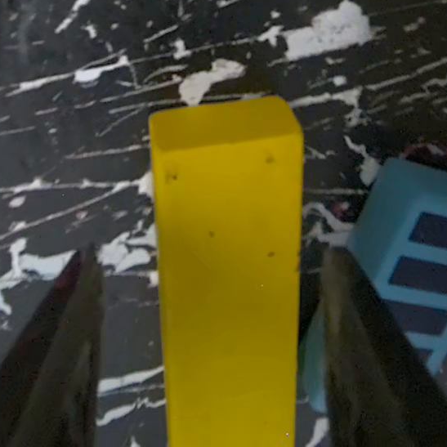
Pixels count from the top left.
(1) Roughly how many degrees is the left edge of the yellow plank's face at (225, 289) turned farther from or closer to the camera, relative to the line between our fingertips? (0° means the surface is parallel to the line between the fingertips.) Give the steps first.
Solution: Normal (right, down, forward): x=0.19, y=0.64, z=-0.74
Line between the fingertips: x=1.00, y=0.01, z=0.01
Result: closer to the camera by 11°
